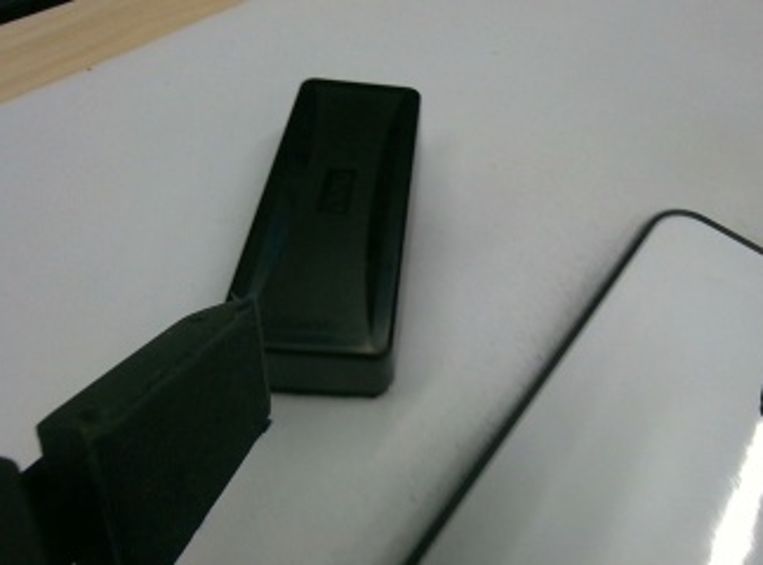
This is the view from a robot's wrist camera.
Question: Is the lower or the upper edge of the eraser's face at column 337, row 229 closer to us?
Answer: The lower edge.

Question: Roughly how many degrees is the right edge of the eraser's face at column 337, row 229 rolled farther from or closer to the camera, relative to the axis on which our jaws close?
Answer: Farther from the camera by 6 degrees.

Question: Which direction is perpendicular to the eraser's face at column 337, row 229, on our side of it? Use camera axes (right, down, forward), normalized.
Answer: [-0.03, -0.55, -0.83]

